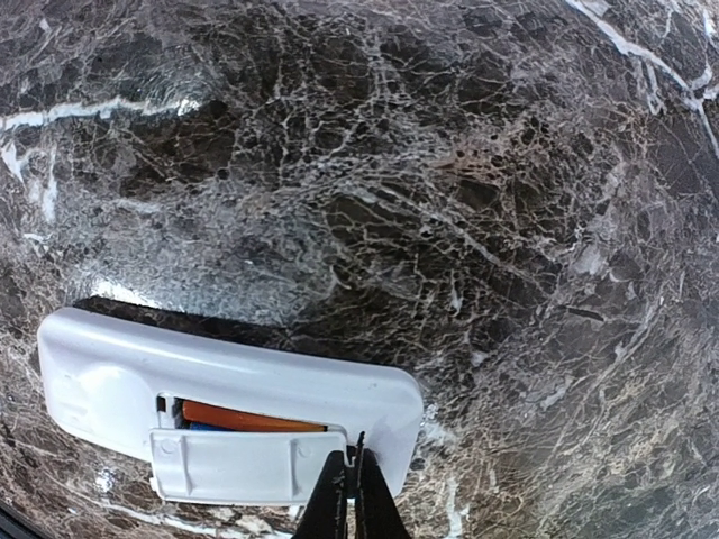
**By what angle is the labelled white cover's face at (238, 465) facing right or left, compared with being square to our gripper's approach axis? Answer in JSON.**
{"direction": "right", "degrees": 7}

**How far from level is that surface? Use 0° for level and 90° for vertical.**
17 degrees

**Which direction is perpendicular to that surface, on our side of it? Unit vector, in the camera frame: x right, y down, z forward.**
[0.13, -0.11, -0.99]

